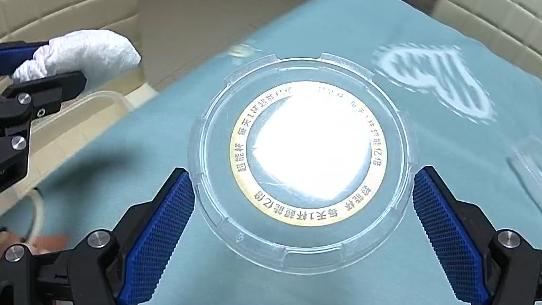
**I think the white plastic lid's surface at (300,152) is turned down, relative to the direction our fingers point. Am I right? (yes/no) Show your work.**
Normal (right, down, forward): x=-0.04, y=-0.32, z=-0.95
Fingers: x=0.09, y=-0.43, z=0.90
Result: no

